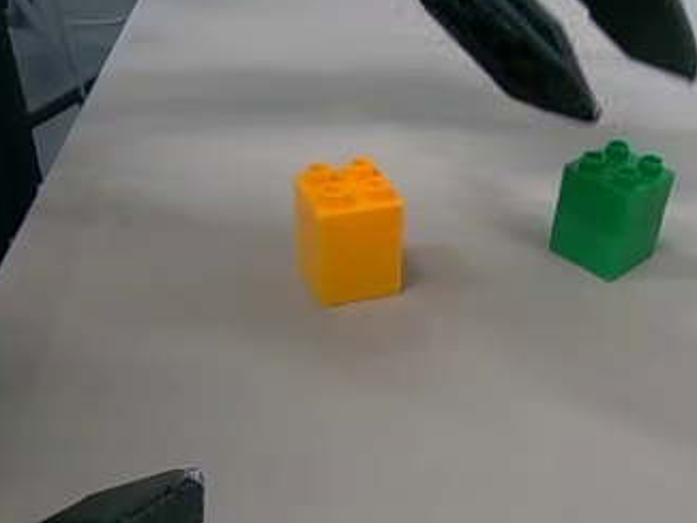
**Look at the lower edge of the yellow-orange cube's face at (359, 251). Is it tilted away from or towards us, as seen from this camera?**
Away.

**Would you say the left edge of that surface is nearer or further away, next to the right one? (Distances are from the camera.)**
Nearer.

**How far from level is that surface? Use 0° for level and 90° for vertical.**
85 degrees.

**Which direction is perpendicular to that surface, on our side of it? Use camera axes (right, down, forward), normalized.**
[0.32, 0.44, -0.84]

